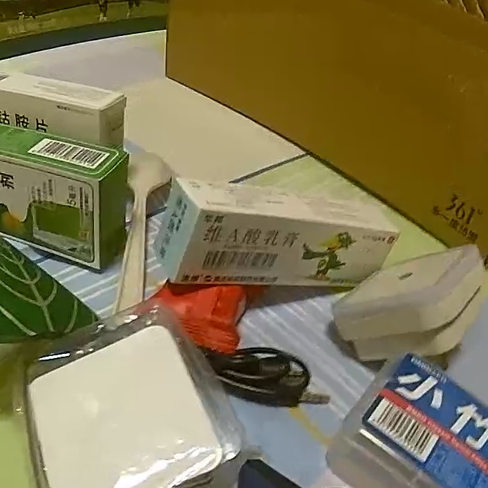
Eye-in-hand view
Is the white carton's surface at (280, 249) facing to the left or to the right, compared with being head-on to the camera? Right
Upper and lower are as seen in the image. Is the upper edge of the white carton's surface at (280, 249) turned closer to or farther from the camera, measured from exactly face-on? Closer
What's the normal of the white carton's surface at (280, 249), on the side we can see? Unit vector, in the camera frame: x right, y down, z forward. [0.45, 0.58, -0.68]
